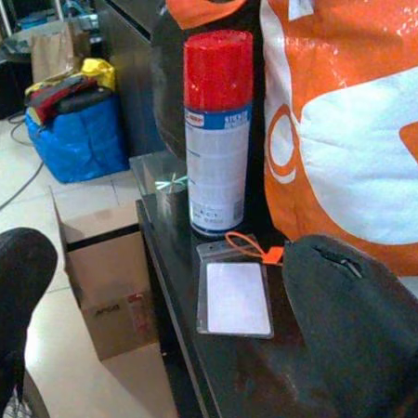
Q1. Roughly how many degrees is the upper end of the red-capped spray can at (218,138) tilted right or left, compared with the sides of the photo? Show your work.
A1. Ends: upper (218,30); lower (218,236)
Result: 0 deg

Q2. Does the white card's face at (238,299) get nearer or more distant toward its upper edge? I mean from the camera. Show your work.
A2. Normal (right, down, forward): x=0.00, y=-0.77, z=-0.64
Result: more distant

